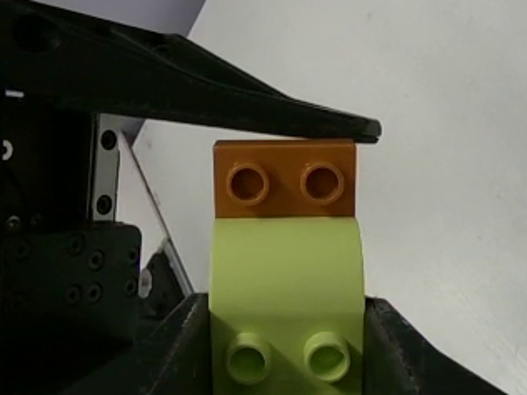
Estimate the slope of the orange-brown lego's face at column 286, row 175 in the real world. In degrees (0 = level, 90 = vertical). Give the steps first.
Normal (right, down, forward): [-0.01, 0.14, -0.99]
Up: [-0.78, -0.15, -0.60]
Result: 55 degrees

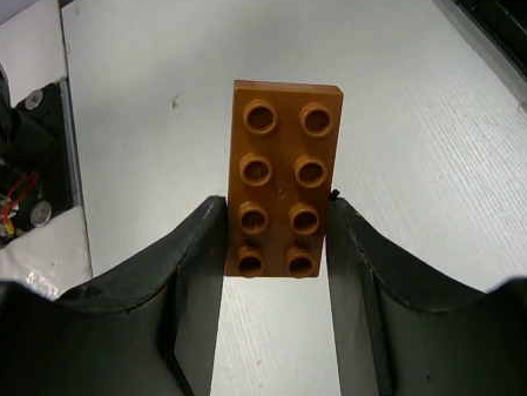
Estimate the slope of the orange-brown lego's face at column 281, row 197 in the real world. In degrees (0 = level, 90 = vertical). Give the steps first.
Normal (right, down, forward): [0.03, 0.45, -0.89]
Up: [-0.38, -0.31, -0.87]
Result: 51 degrees

